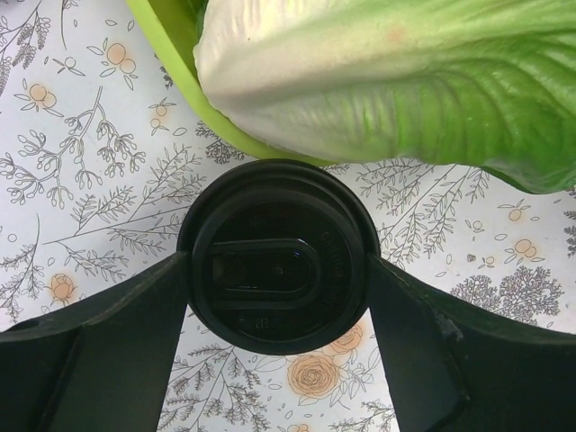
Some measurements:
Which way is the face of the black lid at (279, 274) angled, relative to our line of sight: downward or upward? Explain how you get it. Normal (right, down, forward): (-0.08, 0.12, -0.99)
Result: downward
